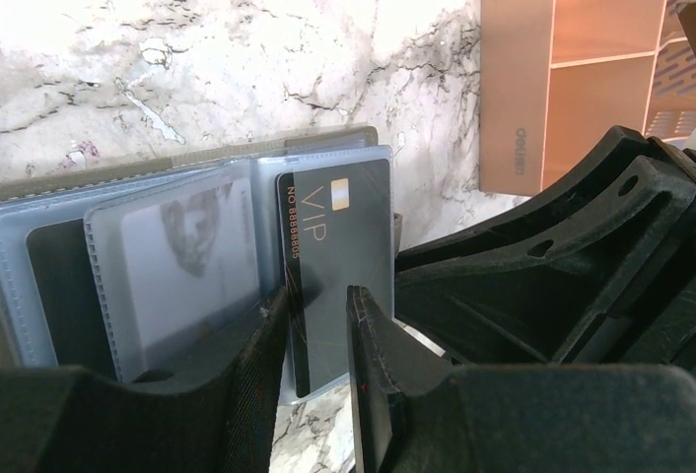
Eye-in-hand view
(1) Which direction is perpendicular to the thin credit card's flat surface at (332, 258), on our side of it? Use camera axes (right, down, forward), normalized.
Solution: [0.72, 0.16, -0.67]
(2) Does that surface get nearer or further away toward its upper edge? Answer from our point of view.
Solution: nearer
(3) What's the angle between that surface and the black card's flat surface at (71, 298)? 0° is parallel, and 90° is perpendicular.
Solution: 2°
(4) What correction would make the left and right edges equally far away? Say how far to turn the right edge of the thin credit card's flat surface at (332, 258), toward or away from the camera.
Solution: turn it toward the camera by 46°
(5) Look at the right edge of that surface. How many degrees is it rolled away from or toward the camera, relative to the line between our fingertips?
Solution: away by 44°
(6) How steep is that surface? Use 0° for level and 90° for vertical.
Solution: 6°
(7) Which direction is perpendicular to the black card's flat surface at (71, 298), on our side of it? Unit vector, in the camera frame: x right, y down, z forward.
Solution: [0.71, 0.14, -0.69]
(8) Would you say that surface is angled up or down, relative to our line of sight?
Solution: down
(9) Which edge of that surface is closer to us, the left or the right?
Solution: left
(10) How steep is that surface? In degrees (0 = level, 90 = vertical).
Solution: 7°
